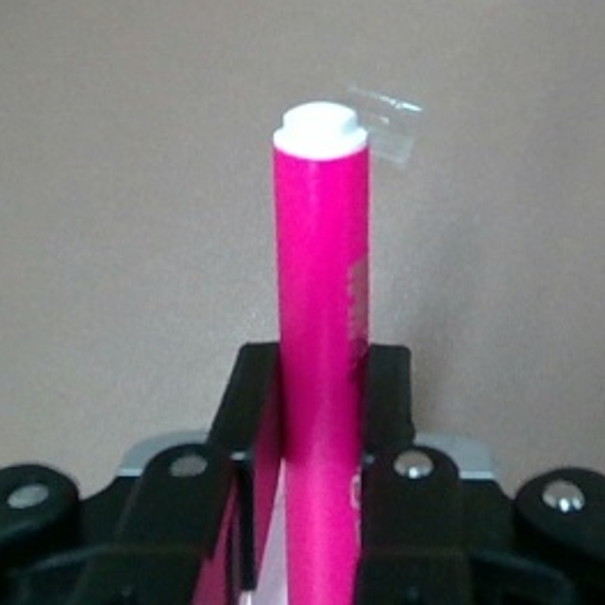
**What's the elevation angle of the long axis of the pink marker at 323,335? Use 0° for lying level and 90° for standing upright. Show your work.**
Ends: upper 320,102; lower 327,604
Axis, lower to upper (right, down, forward): (-0.03, -0.90, -0.44)
Up: (-0.09, -0.18, -0.98)
Result: 37°

